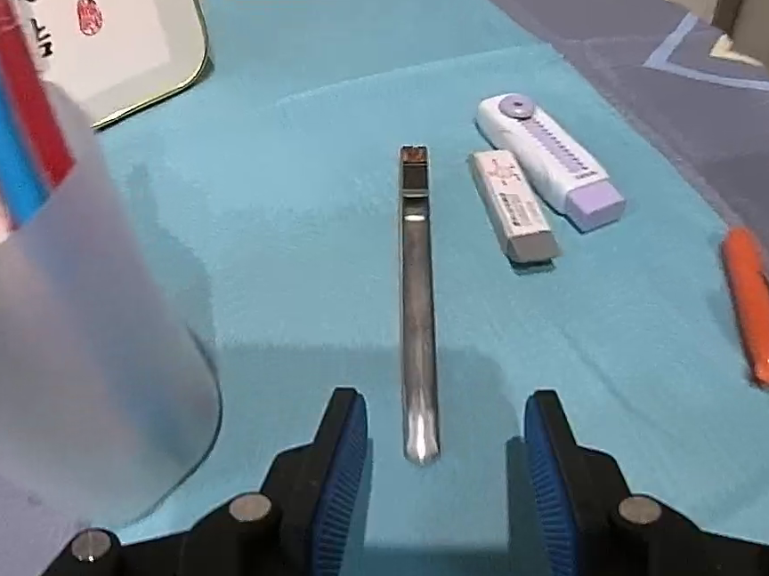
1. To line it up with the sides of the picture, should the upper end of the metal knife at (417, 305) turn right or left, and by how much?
turn it 1° right
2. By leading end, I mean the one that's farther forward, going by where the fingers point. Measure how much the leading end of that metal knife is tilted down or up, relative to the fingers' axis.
36° up
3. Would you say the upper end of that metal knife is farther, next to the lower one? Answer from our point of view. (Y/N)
Y
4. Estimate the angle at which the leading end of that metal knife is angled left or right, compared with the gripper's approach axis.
4° left
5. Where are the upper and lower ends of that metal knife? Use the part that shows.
(415, 145) and (421, 464)
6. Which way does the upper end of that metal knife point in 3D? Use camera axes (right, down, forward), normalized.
[0.02, -0.81, 0.59]
